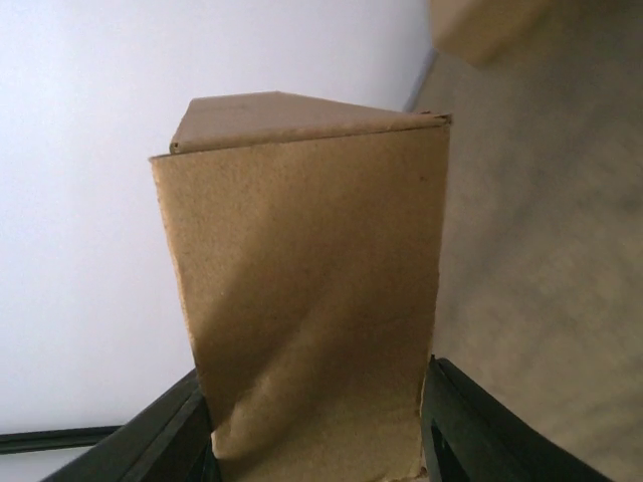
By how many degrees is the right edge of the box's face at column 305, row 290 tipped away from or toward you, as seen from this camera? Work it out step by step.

Normal (right, down, forward): [0.20, 0.32, -0.93]
Result: 10 degrees away from me

